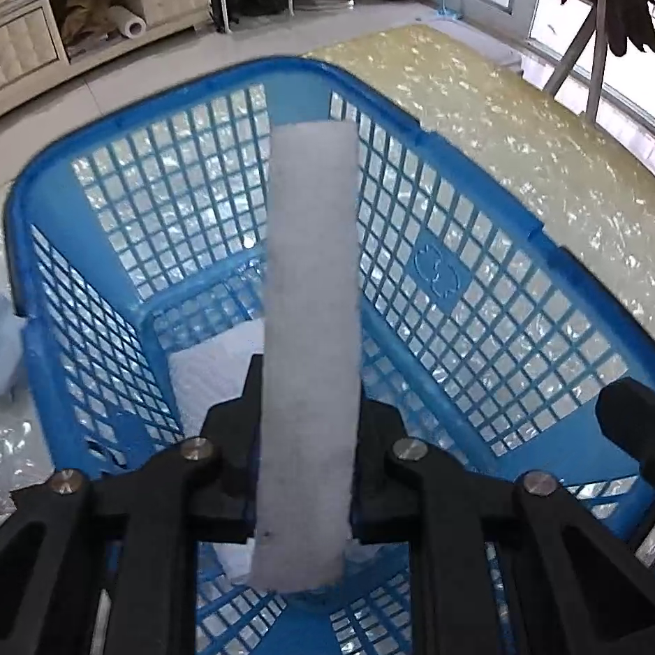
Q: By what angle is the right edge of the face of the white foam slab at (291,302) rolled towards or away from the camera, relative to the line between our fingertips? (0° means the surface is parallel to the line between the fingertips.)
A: towards by 3°
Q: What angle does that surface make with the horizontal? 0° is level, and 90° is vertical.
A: 24°
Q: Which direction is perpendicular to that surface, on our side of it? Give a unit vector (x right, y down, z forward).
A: [0.02, -0.05, -1.00]
